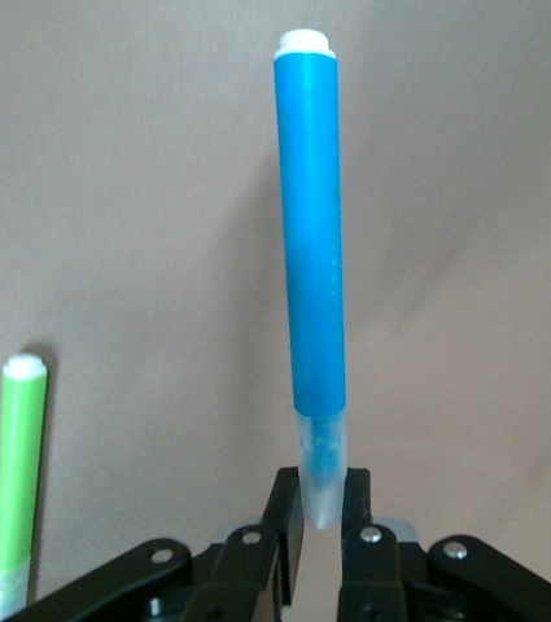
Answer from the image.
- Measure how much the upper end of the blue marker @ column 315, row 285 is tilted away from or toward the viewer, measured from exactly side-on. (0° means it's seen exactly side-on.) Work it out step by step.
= Ends: upper column 304, row 30; lower column 326, row 528
Axis, lower to upper (right, down, forward): [-0.06, -0.96, -0.26]
Result: Toward by 16 degrees.
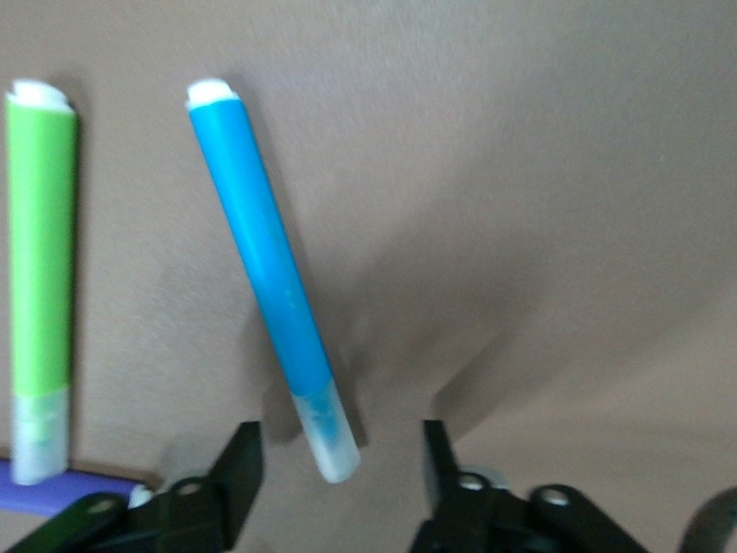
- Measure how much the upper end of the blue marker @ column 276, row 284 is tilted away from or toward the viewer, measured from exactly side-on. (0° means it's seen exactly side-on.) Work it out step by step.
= Ends: upper column 208, row 79; lower column 343, row 480
Axis, lower to upper (right, down, forward): [-0.26, -0.93, -0.25]
Result: Toward by 15 degrees.
